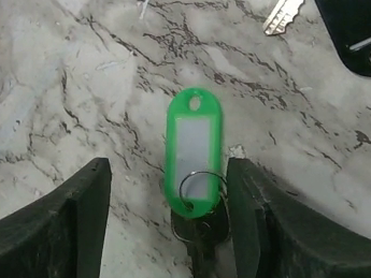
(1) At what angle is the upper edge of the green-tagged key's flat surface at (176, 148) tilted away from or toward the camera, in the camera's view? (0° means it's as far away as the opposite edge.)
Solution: Away by 1°.
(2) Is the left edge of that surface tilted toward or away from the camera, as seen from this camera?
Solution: Away.
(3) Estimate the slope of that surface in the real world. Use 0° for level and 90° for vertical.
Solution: 3°.
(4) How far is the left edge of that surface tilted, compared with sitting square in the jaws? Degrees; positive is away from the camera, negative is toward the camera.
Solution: 30
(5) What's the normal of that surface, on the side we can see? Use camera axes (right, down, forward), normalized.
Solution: [-0.48, -0.04, -0.87]
